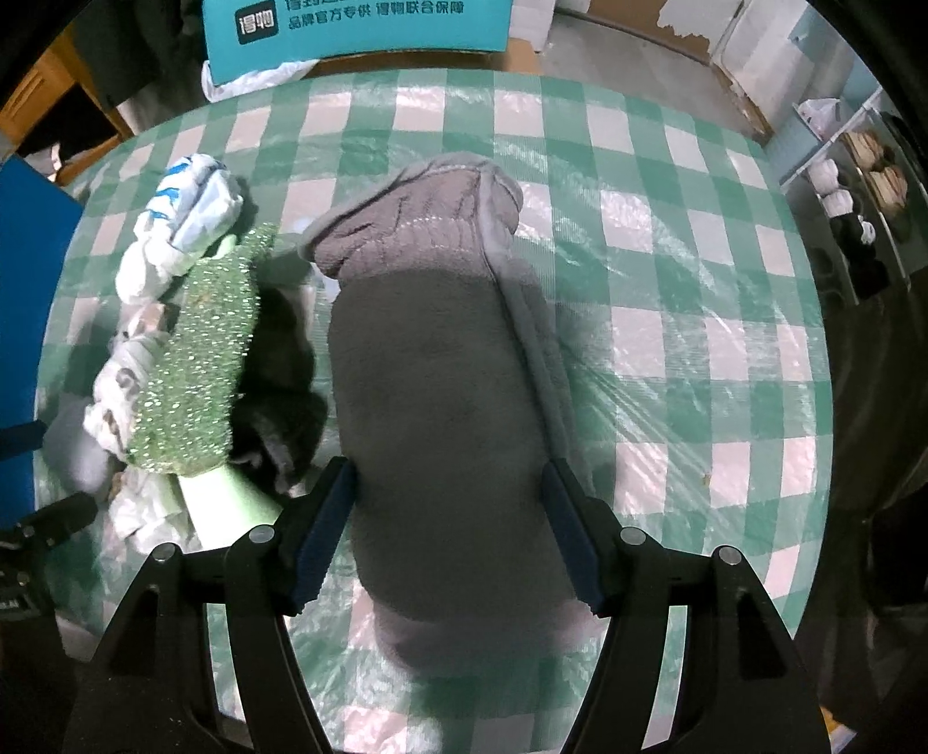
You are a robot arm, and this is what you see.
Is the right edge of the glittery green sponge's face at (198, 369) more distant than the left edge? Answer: No.
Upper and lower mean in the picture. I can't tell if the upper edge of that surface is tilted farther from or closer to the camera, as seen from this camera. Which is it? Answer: Farther from the camera.
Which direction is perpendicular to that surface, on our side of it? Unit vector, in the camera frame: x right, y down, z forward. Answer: x=-0.28, y=-0.32, z=-0.90
